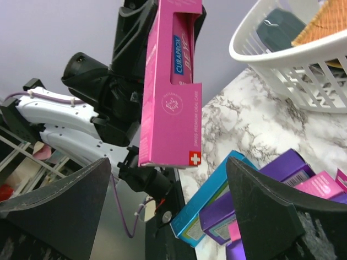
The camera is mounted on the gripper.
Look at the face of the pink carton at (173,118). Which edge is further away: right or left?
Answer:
The right edge.
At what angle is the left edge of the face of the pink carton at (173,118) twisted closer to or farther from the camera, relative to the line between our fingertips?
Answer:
Closer to the camera by 18 deg.
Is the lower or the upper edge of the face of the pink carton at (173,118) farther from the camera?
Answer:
The upper edge.
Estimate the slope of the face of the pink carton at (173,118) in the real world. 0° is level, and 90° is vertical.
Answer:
73 deg.
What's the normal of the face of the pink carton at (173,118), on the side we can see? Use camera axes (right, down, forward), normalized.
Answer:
(0.29, -0.19, -0.94)
